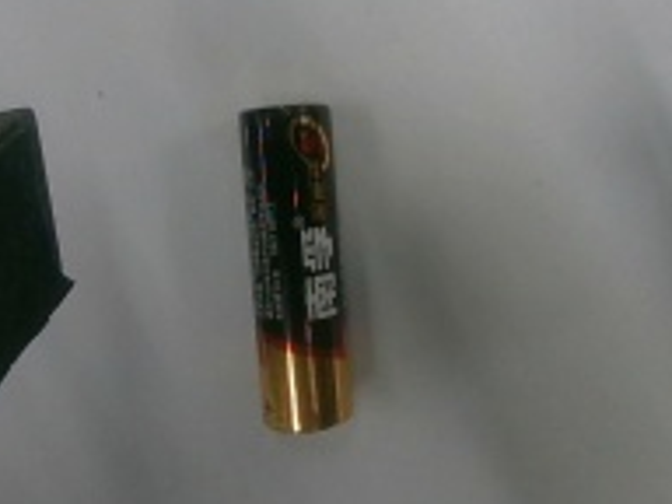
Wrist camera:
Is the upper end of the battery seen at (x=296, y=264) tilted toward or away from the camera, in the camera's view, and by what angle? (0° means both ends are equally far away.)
toward the camera by 9 deg
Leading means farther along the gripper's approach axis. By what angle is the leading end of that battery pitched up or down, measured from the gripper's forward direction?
up by 72 deg
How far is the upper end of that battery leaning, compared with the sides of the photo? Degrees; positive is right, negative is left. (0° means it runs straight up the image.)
-5
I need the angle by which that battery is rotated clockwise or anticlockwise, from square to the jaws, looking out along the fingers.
anticlockwise by 6 deg
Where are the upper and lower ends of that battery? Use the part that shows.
(x=282, y=105) and (x=312, y=432)
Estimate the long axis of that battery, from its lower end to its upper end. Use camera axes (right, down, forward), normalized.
(-0.10, -0.99, -0.14)
